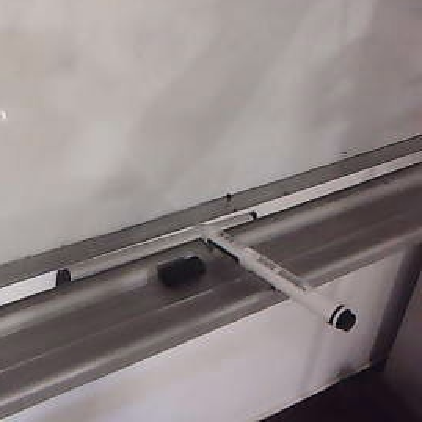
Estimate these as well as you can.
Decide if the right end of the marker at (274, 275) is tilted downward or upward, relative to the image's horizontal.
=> Down
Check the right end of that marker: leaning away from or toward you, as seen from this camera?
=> Toward
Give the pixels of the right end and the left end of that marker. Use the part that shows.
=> (353, 324) and (202, 229)
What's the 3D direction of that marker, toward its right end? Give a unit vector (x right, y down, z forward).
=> (0.74, 0.44, -0.50)
